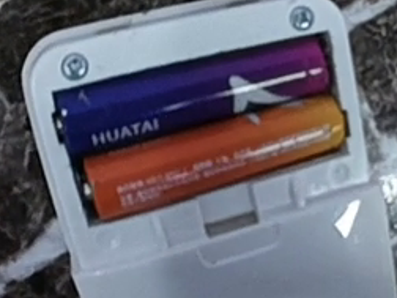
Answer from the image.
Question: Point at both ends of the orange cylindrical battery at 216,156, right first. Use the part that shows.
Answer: 344,116 and 87,196

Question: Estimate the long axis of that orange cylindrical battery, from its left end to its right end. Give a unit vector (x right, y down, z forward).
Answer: (0.95, -0.29, 0.12)

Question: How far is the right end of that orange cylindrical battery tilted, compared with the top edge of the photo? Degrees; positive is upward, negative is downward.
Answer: 17

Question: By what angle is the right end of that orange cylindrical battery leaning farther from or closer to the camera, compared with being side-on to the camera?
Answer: 9° farther from the camera.

